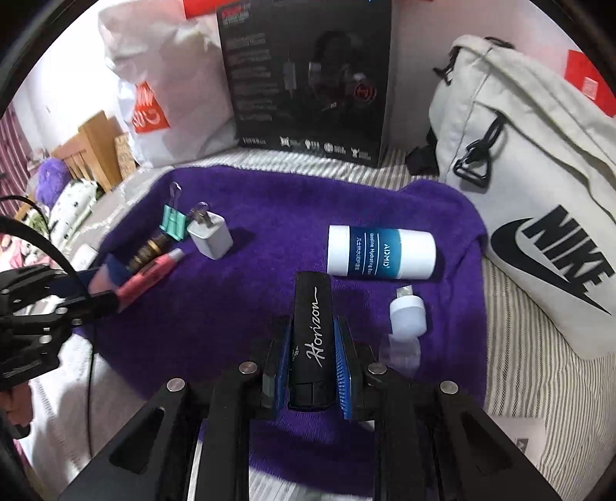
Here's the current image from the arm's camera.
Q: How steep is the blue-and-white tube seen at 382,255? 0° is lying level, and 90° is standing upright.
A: 0°
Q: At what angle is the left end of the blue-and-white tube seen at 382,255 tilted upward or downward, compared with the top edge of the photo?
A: upward by 2°
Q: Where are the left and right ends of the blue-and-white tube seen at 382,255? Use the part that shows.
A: 327,253 and 437,257
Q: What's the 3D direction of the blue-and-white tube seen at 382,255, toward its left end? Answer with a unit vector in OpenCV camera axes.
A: [-0.99, -0.02, 0.10]
